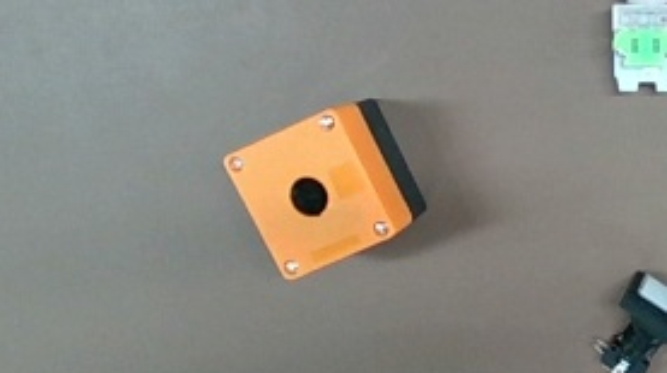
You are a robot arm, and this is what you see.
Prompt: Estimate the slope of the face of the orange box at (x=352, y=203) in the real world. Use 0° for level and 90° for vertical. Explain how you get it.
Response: Normal (right, down, forward): [-0.36, 0.19, -0.91]
Up: [-0.36, 0.20, -0.91]
Result: 1 degree

